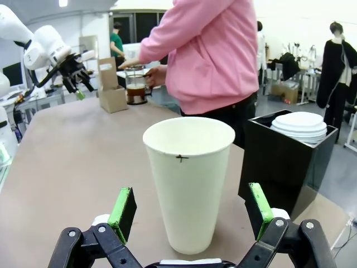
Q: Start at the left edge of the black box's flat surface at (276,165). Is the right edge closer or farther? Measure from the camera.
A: Closer.
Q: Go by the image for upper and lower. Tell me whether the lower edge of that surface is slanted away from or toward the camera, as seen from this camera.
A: Away.
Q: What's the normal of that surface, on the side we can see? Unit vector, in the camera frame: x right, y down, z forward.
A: (-0.85, 0.24, -0.47)
